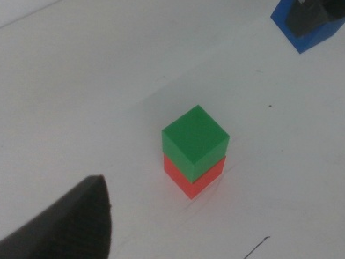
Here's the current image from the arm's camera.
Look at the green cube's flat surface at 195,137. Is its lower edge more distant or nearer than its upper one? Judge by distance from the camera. nearer
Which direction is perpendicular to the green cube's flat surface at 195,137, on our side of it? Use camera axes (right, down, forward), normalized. x=-0.01, y=-0.40, z=-0.92
